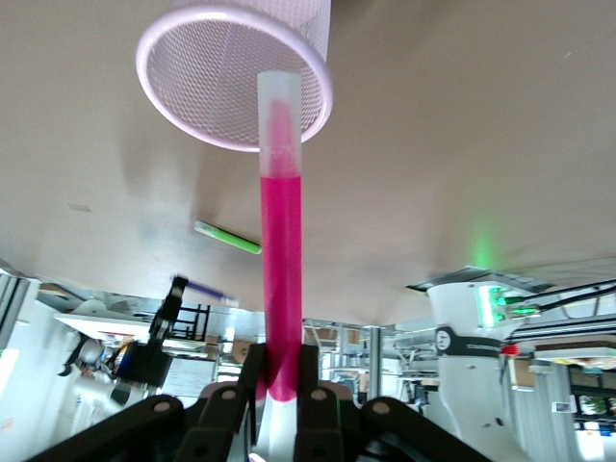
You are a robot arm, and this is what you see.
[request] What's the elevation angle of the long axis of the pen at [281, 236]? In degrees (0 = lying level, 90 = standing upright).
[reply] 52°.
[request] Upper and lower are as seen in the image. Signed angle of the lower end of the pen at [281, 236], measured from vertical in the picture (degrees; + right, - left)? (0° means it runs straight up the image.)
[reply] 2
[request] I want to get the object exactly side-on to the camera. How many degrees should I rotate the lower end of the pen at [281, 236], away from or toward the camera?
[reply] Turn it toward the camera by 19°.
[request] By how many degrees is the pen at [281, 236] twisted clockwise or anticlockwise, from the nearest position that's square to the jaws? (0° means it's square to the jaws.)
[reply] 0°.
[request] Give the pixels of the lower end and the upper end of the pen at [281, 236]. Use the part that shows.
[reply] [286, 402] and [277, 70]
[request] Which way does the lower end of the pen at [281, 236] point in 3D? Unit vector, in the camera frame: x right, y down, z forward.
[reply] x=0.01, y=0.97, z=0.26
